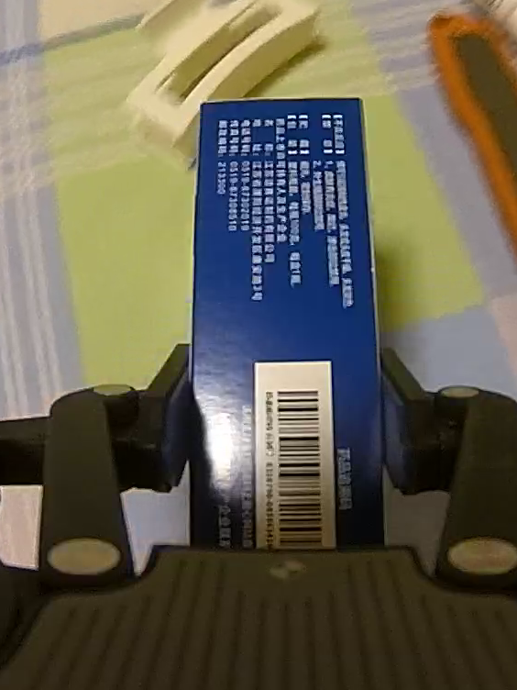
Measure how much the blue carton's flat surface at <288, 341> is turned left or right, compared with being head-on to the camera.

1° left.

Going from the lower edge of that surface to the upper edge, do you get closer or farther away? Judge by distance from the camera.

Farther away.

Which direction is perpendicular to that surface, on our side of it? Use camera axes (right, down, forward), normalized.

[-0.06, -0.20, -0.98]

